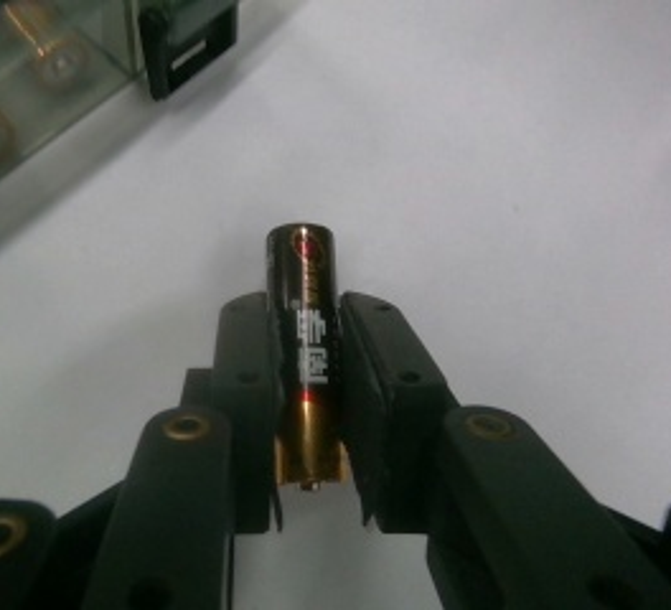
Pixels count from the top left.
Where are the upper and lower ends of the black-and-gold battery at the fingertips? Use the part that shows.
(297, 224) and (317, 489)
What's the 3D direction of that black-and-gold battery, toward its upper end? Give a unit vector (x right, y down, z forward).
(-0.08, -0.98, 0.17)
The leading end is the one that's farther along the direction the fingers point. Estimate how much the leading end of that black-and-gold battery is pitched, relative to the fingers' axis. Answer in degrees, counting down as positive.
-62
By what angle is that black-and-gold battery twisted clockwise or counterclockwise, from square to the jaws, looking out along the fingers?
4° counterclockwise
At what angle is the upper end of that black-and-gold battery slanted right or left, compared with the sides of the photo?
4° left
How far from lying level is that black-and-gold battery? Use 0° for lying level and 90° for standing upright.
7°
